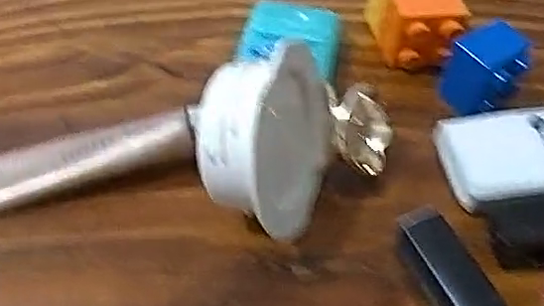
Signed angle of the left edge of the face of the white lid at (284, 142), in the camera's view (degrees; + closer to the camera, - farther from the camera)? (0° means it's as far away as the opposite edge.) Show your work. Normal (right, down, forward): [0.89, 0.07, -0.46]
Result: 64
